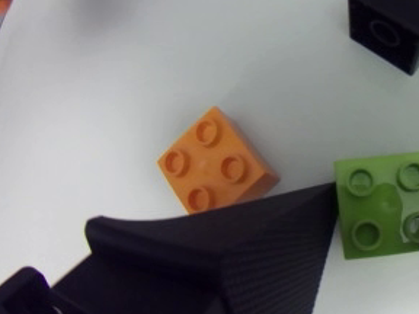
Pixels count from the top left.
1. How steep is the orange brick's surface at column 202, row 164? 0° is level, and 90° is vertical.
2°
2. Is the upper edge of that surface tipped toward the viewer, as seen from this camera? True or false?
false
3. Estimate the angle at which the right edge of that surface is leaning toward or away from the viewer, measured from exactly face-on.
28° toward
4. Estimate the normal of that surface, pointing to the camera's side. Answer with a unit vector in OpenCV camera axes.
x=-0.44, y=-0.21, z=-0.87
